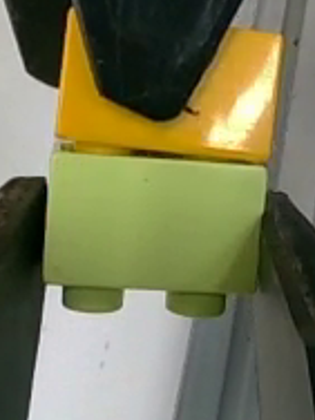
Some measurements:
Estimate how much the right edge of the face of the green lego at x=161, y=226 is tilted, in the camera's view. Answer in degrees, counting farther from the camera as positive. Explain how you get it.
Normal (right, down, forward): x=0.11, y=0.17, z=-0.98
Result: 7

